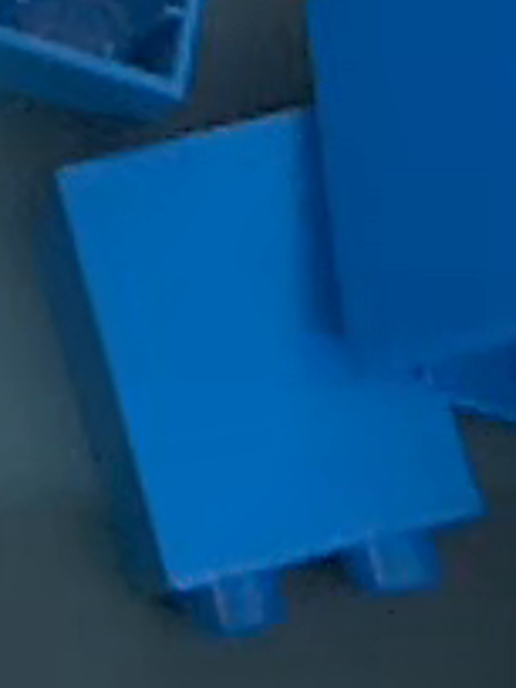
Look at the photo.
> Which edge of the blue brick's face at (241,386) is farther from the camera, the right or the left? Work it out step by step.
Normal (right, down, forward): x=0.24, y=-0.09, z=-0.97
Result: the right edge
